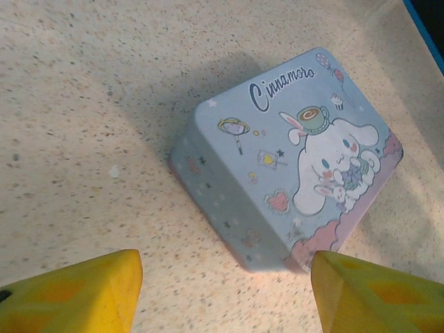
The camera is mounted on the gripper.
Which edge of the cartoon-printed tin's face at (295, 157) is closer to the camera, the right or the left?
The left edge
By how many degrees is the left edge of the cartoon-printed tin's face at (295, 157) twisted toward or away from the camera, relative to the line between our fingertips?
25° toward the camera
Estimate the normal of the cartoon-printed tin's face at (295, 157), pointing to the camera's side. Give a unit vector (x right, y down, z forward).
x=0.41, y=-0.35, z=-0.84
